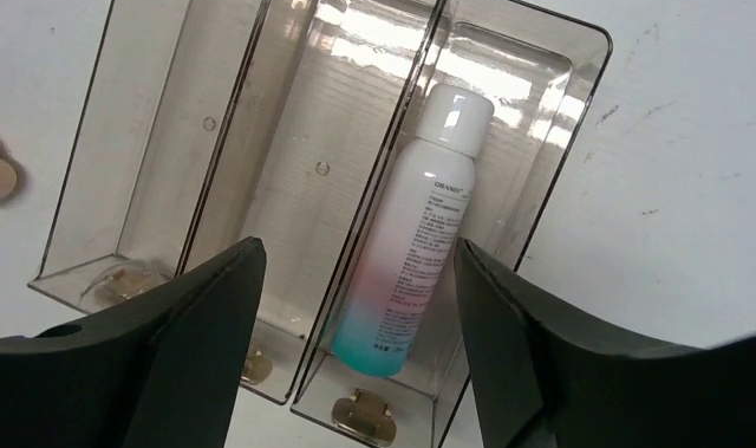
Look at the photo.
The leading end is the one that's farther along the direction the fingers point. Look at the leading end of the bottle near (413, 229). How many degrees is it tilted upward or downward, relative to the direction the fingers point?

45 degrees upward.

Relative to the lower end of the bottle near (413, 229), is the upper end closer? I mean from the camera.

Yes.

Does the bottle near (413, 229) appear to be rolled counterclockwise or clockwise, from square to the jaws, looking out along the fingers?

Clockwise.

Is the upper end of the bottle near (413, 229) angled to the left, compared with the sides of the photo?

No.

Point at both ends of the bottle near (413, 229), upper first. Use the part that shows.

(467, 89) and (358, 371)

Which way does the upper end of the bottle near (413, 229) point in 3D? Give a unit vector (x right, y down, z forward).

x=0.35, y=-0.92, z=-0.15

